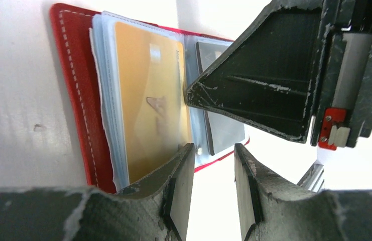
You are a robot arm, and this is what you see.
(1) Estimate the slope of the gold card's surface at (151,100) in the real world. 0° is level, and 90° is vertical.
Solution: 3 degrees
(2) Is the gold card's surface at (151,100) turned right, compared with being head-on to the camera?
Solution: Yes
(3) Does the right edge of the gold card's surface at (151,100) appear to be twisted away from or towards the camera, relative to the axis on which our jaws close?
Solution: Away
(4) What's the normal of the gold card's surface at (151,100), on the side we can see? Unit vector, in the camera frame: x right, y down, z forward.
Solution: (0.77, -0.01, -0.64)
